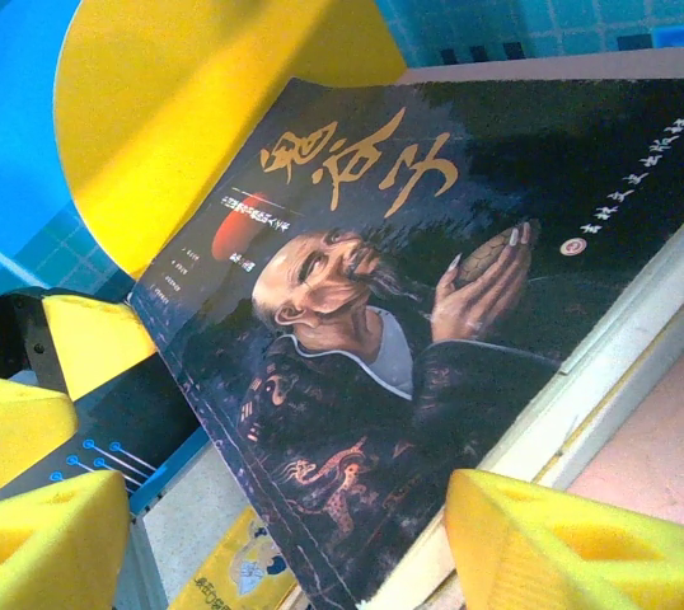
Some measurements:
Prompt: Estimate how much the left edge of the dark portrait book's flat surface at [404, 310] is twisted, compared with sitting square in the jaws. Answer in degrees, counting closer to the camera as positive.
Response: -38

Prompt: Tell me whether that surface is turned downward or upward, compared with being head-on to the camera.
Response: Upward

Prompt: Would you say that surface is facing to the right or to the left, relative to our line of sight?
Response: To the left

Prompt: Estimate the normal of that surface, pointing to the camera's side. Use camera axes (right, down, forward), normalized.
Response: [-0.55, -0.53, -0.64]

